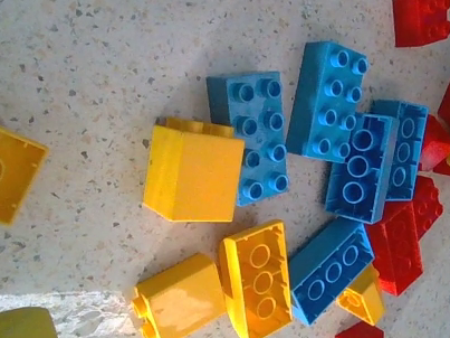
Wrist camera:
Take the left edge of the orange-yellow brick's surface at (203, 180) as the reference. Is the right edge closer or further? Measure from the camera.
further
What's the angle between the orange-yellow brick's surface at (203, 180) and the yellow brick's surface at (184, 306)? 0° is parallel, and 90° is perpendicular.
1 degree
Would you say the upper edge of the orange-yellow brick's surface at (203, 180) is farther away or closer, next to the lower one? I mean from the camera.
closer
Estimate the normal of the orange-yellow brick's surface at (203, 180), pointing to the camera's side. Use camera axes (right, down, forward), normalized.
x=0.51, y=0.16, z=-0.85
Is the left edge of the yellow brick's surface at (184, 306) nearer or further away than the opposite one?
nearer
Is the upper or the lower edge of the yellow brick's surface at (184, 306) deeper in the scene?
lower
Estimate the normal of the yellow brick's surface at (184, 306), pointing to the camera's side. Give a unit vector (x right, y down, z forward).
x=0.51, y=0.17, z=-0.84
